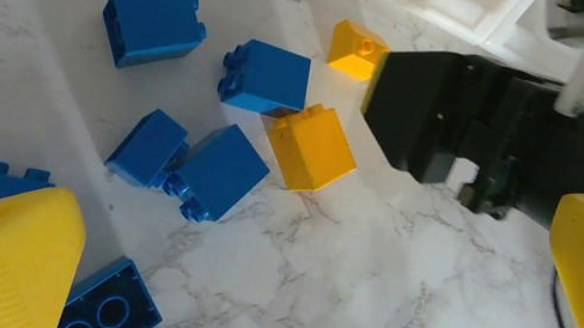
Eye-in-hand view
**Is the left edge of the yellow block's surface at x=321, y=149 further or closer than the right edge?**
Closer

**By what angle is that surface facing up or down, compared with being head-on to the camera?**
8° up

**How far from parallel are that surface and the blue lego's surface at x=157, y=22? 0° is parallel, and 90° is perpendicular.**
3°

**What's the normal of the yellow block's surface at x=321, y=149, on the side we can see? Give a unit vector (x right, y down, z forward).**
(0.45, -0.09, -0.89)

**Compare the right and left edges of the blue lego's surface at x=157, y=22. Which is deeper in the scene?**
Right

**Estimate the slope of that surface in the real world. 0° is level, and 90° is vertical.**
0°

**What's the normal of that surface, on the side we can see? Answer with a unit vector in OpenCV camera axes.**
(0.48, -0.04, -0.88)

